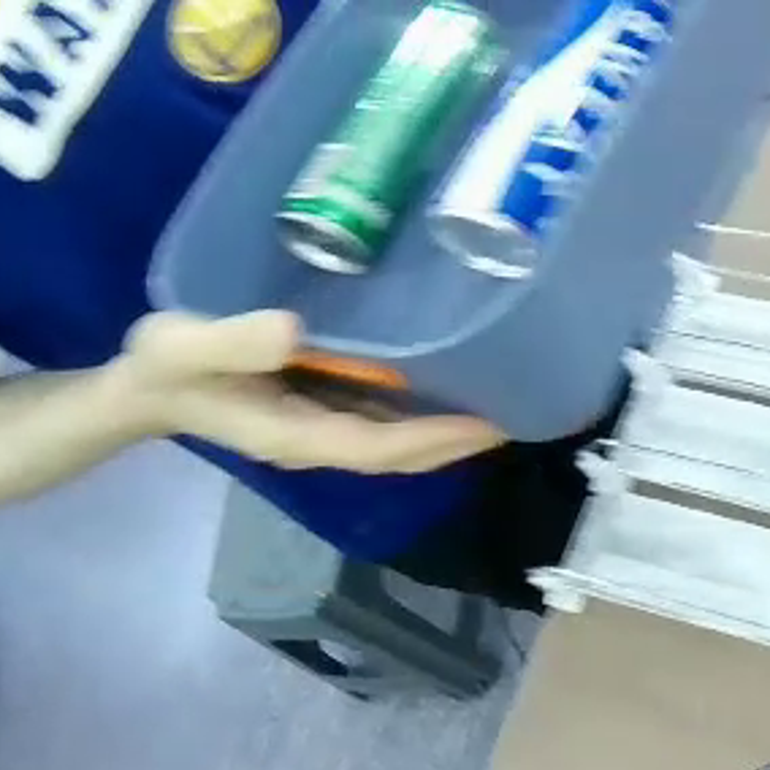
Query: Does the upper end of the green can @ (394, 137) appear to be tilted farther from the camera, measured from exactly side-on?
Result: Yes
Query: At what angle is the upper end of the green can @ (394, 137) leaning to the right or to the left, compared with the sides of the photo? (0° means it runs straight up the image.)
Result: 34° right
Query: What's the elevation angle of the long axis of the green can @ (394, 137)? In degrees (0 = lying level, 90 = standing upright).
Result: 1°
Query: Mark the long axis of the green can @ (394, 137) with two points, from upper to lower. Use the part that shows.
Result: (483, 13) and (314, 267)
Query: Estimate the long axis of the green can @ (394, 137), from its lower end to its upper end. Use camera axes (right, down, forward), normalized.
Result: (0.44, -0.88, 0.19)
